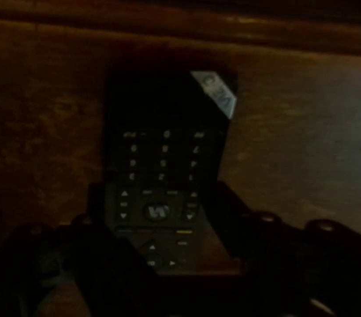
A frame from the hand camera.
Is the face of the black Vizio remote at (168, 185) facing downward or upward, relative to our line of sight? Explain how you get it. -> Normal (right, down, forward): x=0.19, y=0.47, z=-0.86
Result: down
